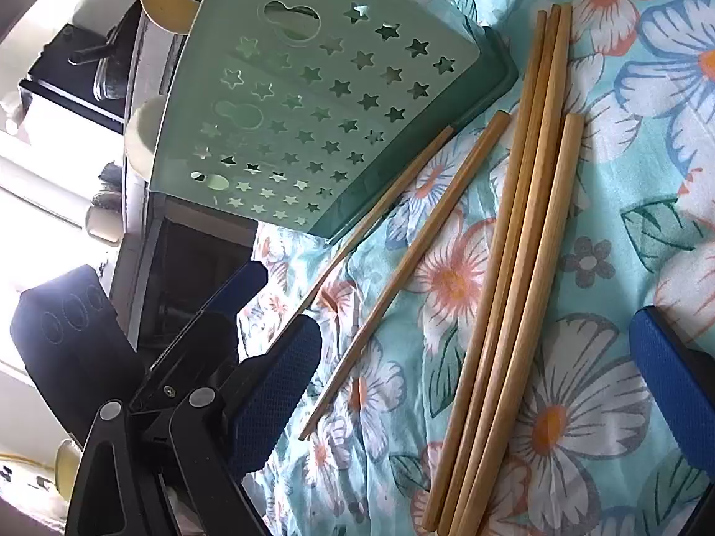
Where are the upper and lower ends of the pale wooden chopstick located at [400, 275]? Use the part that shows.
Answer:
[505, 112] and [301, 439]
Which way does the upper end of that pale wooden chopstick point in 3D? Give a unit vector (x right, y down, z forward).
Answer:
[0.44, -0.77, -0.45]
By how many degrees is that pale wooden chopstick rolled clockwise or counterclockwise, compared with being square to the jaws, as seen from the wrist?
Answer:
33° CW
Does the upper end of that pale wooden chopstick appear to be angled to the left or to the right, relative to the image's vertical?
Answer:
right
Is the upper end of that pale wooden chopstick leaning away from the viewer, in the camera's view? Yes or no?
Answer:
no
